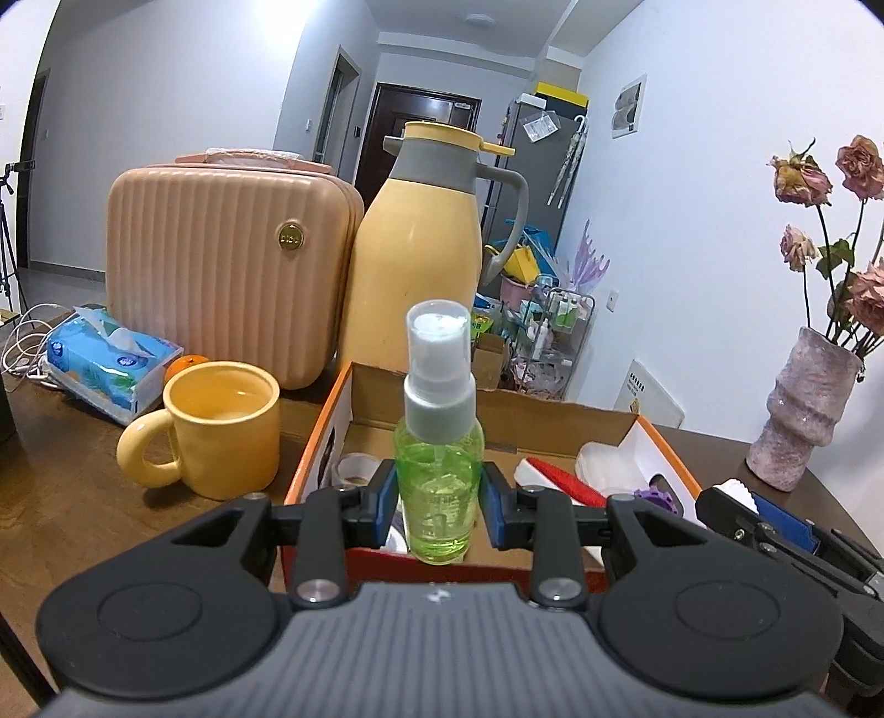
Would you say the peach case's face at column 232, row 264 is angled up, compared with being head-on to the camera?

no

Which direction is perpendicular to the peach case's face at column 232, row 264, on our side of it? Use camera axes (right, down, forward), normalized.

(0.02, 0.39, -0.92)

